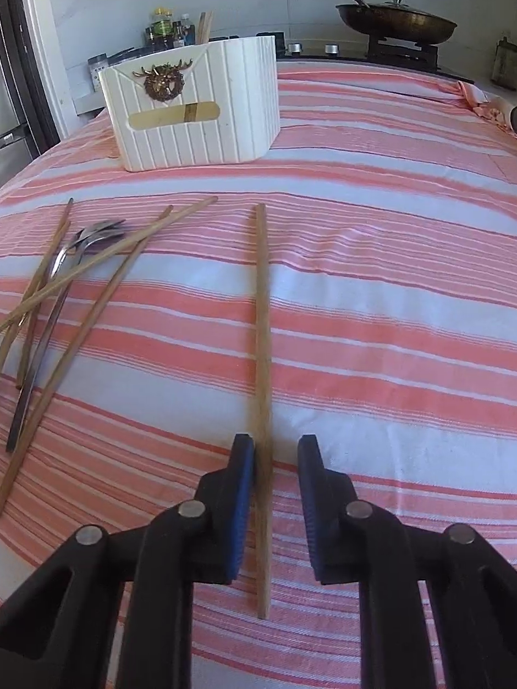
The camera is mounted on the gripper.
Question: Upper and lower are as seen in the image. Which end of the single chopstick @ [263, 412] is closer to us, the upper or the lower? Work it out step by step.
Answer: Ends: upper [263, 204]; lower [265, 618]
Axis, lower to upper (right, down, forward): (0.01, -0.79, 0.61)
Result: Lower.

